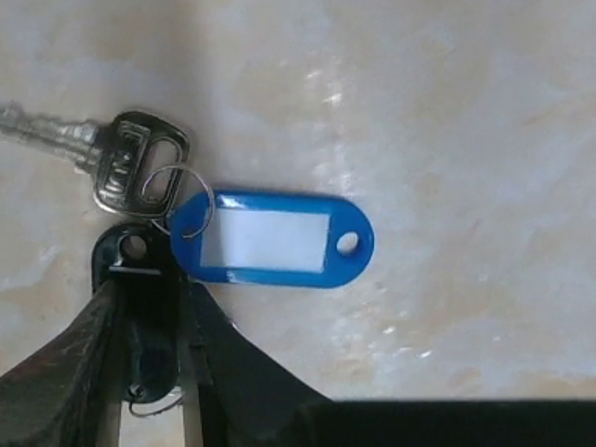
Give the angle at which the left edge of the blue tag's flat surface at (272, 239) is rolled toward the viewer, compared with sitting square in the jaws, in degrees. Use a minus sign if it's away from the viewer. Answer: -3
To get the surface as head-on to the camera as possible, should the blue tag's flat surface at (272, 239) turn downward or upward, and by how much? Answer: Turn it 16° upward
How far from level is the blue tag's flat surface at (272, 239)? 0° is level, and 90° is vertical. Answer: 2°
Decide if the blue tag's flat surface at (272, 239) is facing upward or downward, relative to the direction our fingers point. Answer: Upward
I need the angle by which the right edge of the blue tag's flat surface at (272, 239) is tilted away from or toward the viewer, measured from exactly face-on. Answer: 7° away from the viewer
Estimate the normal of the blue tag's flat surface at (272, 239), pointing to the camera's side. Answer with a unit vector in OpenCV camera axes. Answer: (0.15, 0.26, -0.95)
